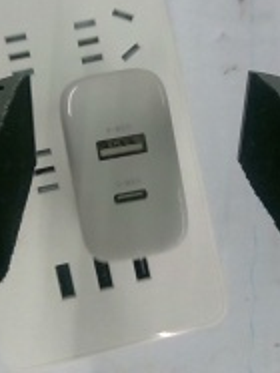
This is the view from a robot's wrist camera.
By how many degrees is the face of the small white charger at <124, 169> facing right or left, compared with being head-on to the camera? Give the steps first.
Normal (right, down, forward): x=0.13, y=0.12, z=-0.98
Result: 6 deg right.
